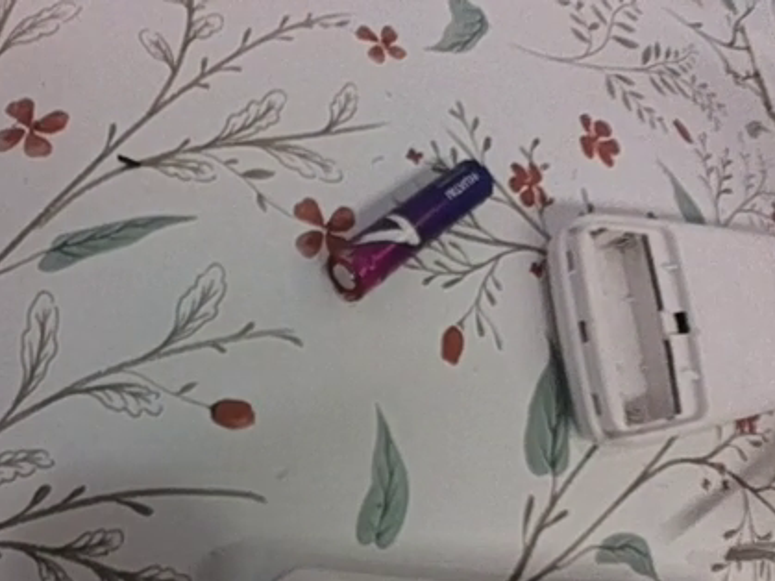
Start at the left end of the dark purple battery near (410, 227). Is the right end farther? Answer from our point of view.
Yes.
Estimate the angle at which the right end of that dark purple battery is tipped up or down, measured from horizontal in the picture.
37° up.
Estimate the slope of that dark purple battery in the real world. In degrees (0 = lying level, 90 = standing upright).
0°.
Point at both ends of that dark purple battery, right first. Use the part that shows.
(487, 170) and (333, 286)
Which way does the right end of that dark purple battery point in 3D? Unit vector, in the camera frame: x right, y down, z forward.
(0.67, -0.55, 0.50)
